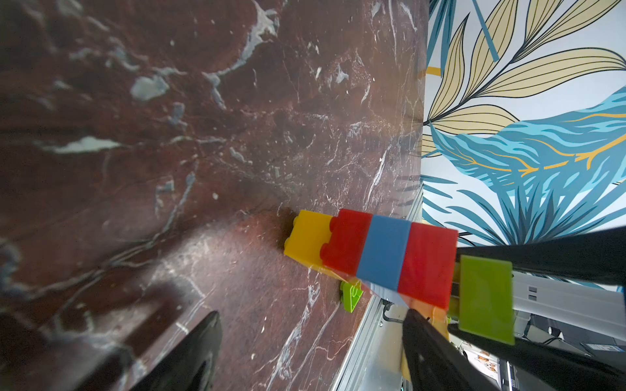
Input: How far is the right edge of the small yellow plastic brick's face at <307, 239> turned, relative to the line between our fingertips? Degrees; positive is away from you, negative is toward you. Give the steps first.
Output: Normal (right, down, forward): x=-0.63, y=-0.37, z=-0.68
Line between the fingertips: x=1.00, y=0.00, z=0.00
Result: -39
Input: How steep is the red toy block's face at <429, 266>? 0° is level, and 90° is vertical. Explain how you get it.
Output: Normal (right, down, forward): x=-0.35, y=-0.40, z=-0.84
Up: x=0.83, y=0.11, z=-0.55
Result: 82°
